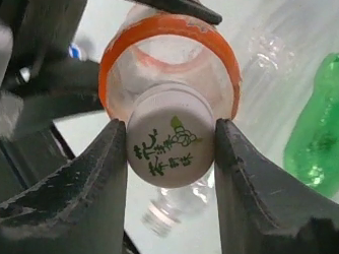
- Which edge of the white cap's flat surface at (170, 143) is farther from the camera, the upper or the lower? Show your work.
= Normal (right, down, forward): x=0.03, y=0.29, z=-0.96
Result: Lower.
